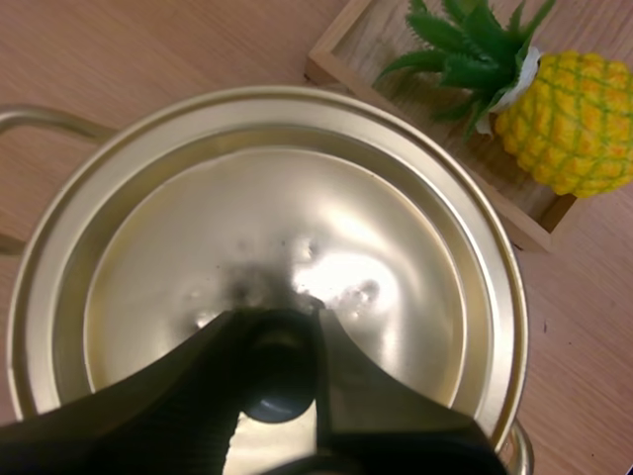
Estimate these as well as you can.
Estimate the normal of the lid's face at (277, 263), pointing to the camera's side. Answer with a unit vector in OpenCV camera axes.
[0.04, 0.06, -1.00]
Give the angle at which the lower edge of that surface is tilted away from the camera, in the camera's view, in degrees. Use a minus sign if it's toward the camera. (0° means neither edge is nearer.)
7
